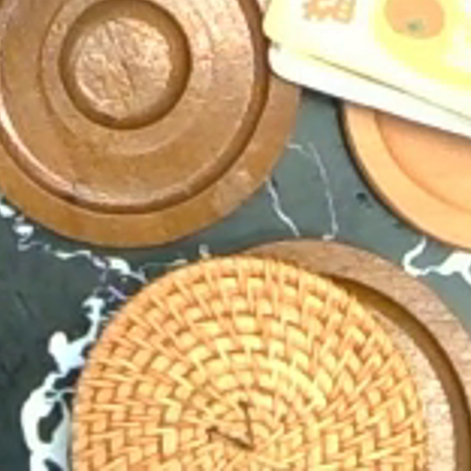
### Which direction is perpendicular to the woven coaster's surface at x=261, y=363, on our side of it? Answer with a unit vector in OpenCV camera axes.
(0.06, 0.05, -1.00)

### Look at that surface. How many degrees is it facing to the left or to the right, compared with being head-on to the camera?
4° right

